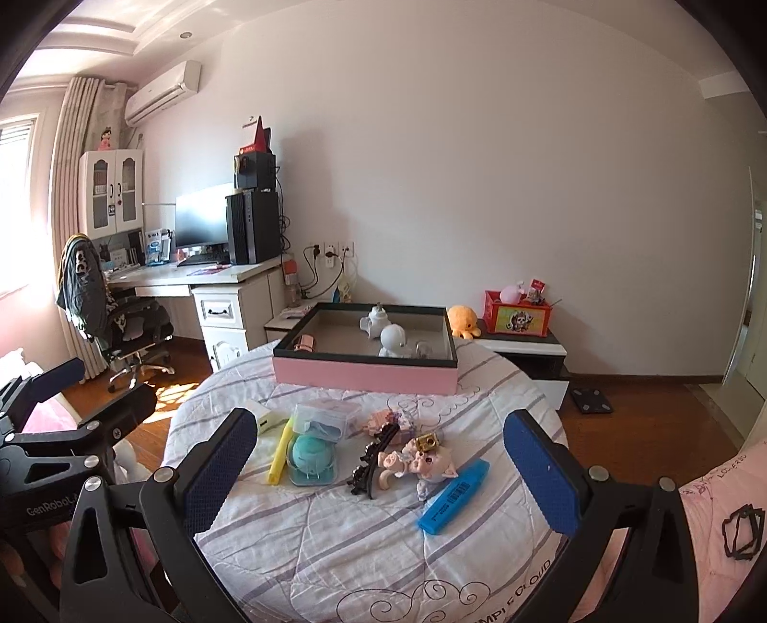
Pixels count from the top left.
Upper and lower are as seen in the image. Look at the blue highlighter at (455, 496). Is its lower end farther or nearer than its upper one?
nearer

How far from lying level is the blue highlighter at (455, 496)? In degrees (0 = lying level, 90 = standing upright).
4°

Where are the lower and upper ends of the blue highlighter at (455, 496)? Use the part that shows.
(423, 530) and (484, 460)

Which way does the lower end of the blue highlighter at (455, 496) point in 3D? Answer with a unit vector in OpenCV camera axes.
(-0.69, 0.29, -0.67)

